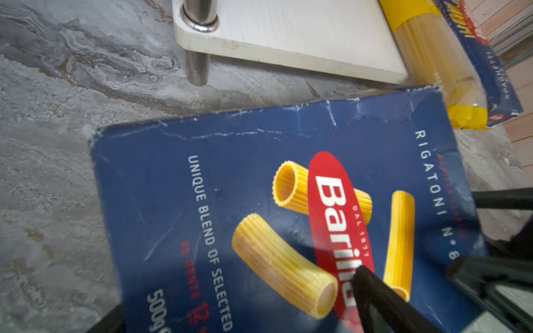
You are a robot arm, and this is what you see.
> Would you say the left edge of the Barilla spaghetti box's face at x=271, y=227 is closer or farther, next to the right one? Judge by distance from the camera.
Closer.
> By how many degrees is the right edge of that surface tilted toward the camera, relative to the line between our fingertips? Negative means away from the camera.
-18
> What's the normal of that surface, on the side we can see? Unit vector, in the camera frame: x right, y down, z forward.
x=0.34, y=-0.20, z=-0.92
